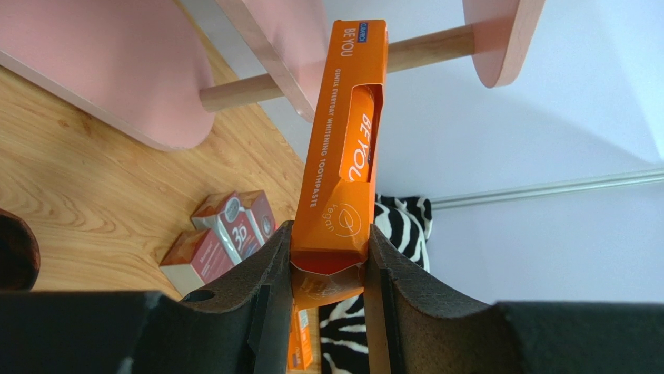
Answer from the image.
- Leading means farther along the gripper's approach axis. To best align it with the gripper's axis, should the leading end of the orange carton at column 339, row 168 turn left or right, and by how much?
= turn it left by 7°
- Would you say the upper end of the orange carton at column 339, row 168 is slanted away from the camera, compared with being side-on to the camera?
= yes
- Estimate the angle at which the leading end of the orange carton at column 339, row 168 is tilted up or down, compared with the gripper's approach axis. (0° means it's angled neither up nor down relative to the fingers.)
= up by 9°
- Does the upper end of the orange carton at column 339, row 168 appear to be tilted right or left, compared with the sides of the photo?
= right
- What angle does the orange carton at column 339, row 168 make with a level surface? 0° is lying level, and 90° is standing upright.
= 7°
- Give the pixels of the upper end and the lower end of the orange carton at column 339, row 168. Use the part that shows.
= column 361, row 17 and column 318, row 312
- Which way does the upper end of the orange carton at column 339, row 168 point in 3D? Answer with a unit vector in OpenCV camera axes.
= [0.13, -0.85, 0.50]
